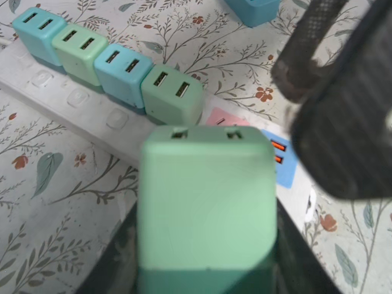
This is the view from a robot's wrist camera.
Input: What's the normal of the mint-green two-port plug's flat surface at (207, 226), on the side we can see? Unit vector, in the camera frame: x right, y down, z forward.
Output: x=-0.01, y=0.29, z=-0.96
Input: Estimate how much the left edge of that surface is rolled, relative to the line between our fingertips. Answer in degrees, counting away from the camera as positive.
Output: -1
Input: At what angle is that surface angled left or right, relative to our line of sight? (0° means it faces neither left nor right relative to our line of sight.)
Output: 2 degrees right
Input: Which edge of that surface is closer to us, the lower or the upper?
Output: The upper edge
